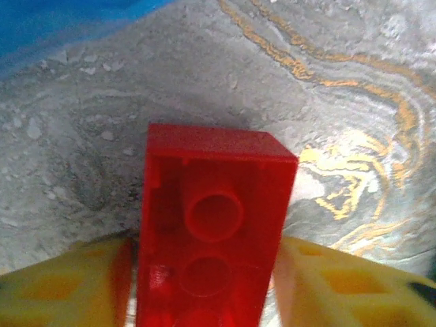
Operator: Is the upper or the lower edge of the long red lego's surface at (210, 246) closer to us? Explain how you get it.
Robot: Normal (right, down, forward): (0.14, 0.35, -0.93)
Result: Upper.
